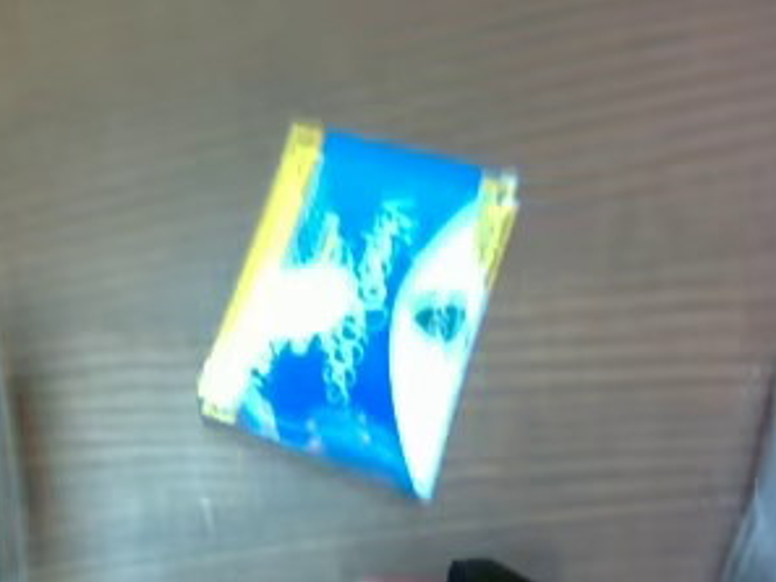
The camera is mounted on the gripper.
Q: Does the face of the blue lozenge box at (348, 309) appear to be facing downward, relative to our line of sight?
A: No.
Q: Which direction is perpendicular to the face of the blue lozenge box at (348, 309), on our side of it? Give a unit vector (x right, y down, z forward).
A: x=0.12, y=-0.27, z=-0.96
